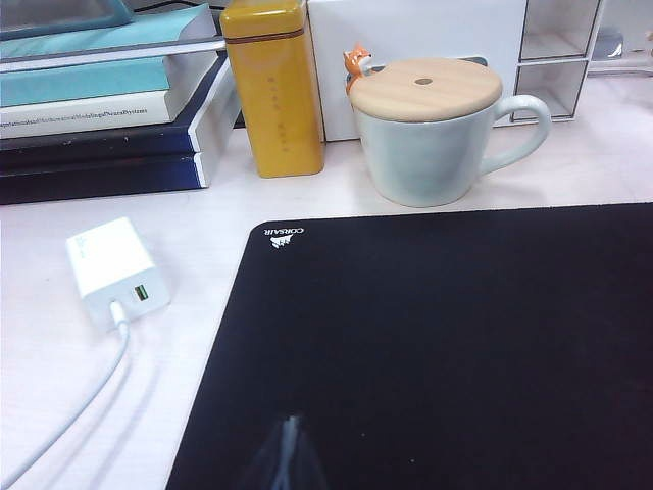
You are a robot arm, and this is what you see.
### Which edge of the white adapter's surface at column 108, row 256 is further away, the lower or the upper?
upper

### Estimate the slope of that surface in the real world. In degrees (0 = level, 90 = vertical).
1°

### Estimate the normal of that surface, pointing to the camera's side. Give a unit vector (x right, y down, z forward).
(-0.10, -0.77, -0.63)

